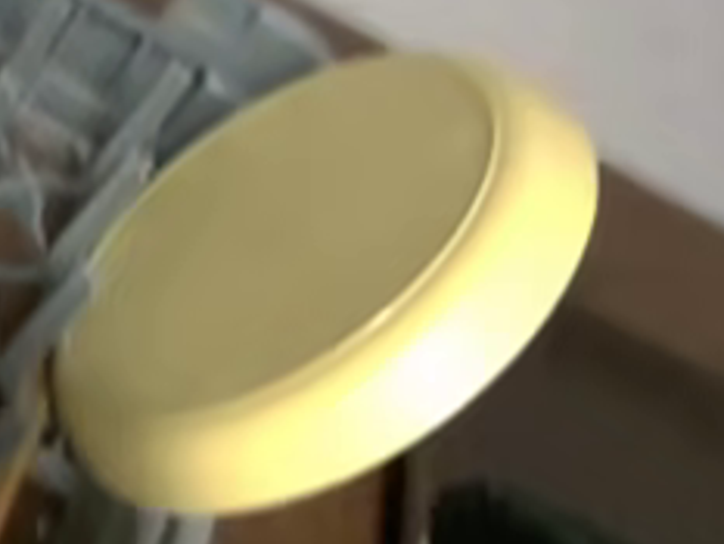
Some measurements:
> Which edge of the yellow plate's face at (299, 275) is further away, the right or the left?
left
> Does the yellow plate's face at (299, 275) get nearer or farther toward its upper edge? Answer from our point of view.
farther
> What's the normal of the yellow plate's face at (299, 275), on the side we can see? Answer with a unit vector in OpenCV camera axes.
x=-0.49, y=-0.66, z=-0.57
